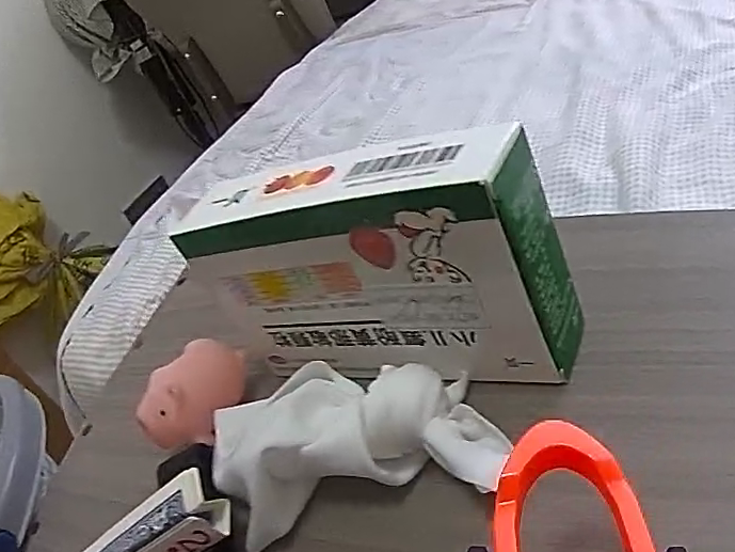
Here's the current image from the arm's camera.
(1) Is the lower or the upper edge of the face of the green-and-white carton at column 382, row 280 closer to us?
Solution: The upper edge.
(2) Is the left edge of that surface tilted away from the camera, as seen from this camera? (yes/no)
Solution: Yes.
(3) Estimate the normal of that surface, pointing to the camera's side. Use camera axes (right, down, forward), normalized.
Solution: (-0.41, 0.67, -0.62)
